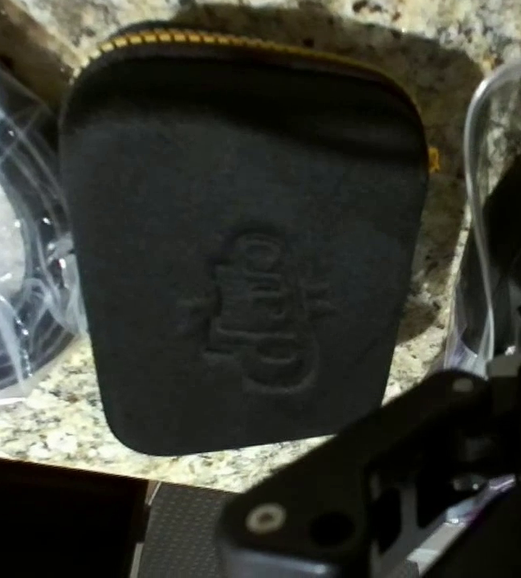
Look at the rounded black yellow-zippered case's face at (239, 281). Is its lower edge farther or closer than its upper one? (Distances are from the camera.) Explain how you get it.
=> Normal (right, down, forward): x=-0.01, y=0.54, z=-0.84
Result: farther
